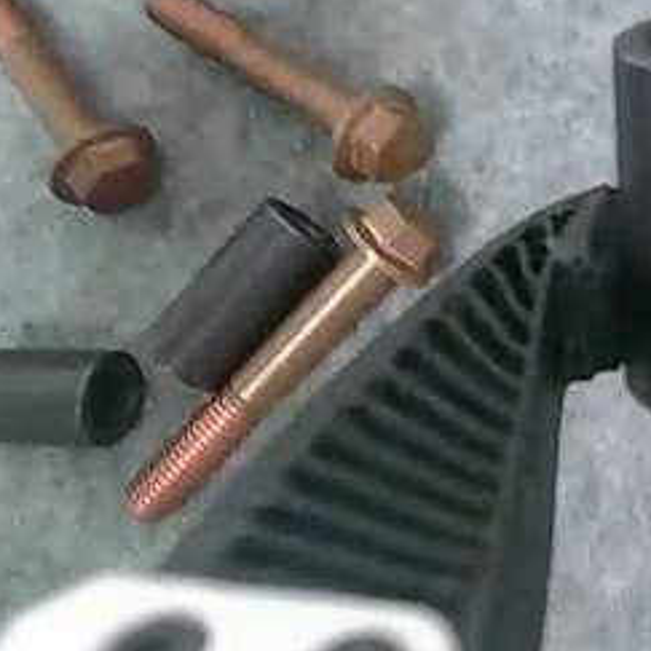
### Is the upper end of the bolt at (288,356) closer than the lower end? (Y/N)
Y

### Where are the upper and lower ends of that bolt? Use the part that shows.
(424,215) and (136,516)

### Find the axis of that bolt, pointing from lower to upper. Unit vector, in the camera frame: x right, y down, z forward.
[0.63, -0.69, -0.35]

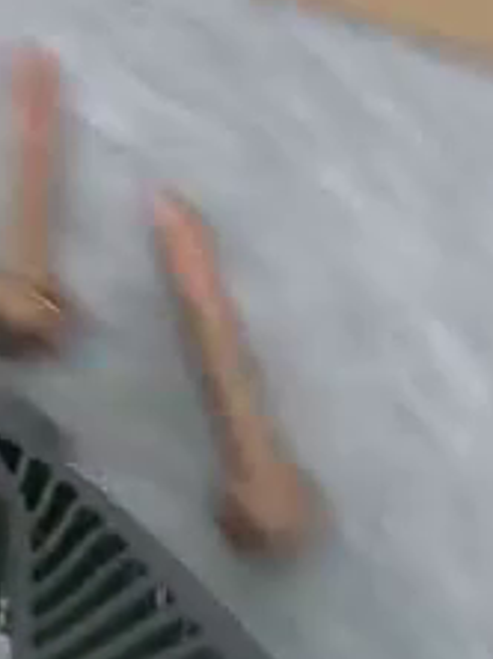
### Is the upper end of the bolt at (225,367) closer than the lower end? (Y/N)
N

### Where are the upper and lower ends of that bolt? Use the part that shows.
(170,189) and (283,554)

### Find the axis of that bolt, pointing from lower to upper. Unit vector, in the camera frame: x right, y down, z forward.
[-0.26, -0.83, 0.50]

